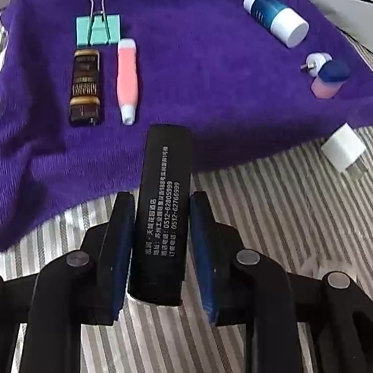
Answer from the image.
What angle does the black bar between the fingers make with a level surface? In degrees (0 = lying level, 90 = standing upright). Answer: 5 degrees
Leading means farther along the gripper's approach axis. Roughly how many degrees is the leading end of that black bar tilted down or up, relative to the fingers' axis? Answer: 43 degrees up
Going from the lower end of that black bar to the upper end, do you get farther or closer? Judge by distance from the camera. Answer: Farther
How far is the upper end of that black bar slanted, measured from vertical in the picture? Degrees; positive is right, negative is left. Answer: 4
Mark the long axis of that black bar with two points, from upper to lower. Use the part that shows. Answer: (170, 124) and (156, 305)
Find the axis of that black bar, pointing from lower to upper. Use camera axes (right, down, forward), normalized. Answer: [0.04, -0.94, 0.34]
